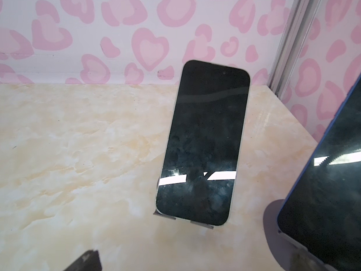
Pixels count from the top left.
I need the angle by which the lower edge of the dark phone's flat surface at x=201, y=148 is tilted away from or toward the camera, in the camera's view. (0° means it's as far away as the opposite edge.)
toward the camera by 6 degrees
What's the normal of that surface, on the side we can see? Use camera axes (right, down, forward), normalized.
[-0.08, -0.17, -0.98]
